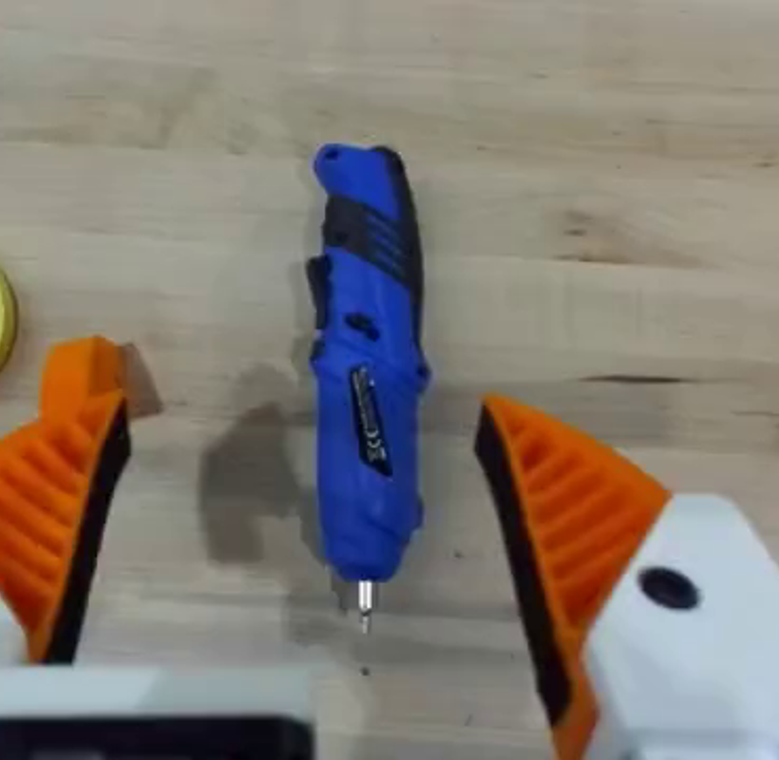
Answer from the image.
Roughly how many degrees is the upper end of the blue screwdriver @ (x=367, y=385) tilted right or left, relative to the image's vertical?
0°
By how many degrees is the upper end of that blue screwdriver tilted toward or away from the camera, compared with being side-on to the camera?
Away from the camera by 7°
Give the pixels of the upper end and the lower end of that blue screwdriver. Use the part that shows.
(x=367, y=143) and (x=367, y=632)
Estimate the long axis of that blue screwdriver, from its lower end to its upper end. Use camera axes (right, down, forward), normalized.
(0.00, -0.99, 0.12)
